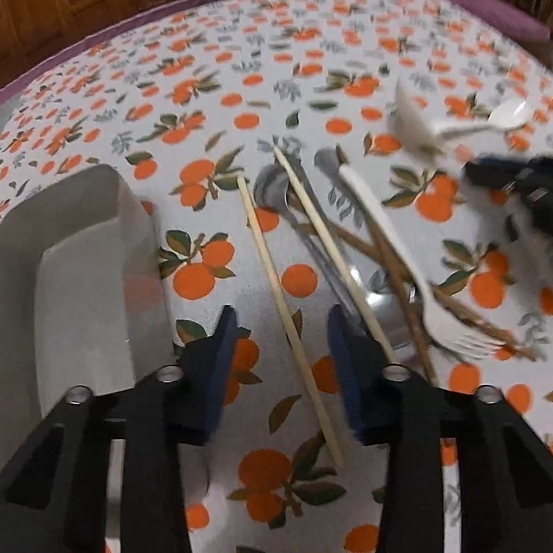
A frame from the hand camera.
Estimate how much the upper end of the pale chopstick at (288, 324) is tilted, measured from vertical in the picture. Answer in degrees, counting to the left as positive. 20
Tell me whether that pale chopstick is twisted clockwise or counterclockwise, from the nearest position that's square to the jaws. CCW
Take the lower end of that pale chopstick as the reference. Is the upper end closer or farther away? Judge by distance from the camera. farther away
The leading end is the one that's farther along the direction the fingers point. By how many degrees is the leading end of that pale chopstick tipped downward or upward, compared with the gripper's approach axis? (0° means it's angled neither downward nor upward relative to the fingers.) 43° up
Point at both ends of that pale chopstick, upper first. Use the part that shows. (238, 176) and (342, 467)
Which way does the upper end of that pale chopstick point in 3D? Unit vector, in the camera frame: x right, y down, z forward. [-0.30, -0.87, 0.39]
